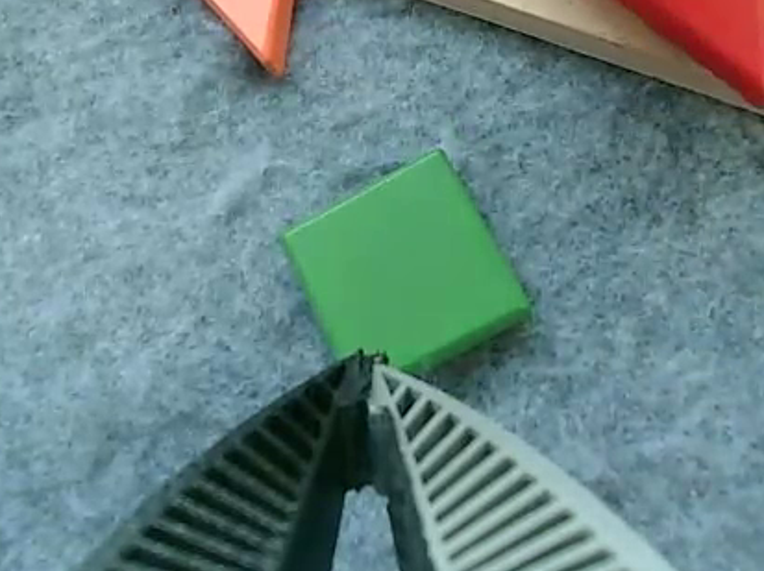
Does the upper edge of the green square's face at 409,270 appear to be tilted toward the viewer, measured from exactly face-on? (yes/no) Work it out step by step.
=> Normal (right, down, forward): (-0.19, -0.24, -0.95)
Result: No.
